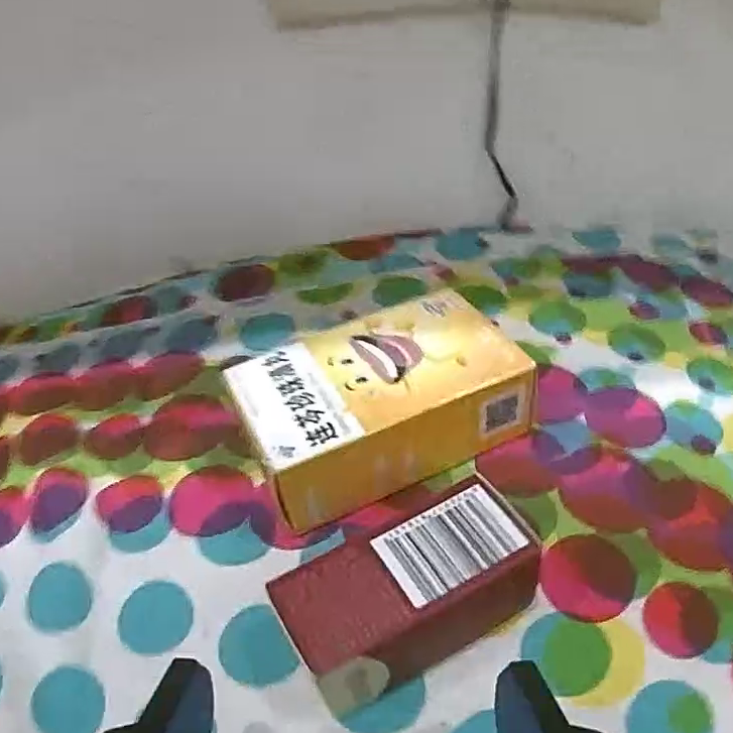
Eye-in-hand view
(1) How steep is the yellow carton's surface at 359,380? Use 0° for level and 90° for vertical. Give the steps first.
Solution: Normal (right, down, forward): [-0.09, -0.76, -0.64]
Up: [-0.10, -0.76, -0.64]
Result: 1 deg
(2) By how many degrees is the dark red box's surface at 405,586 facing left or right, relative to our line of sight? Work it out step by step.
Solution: Normal (right, down, forward): [-0.10, -0.75, -0.65]
Result: left by 3 deg
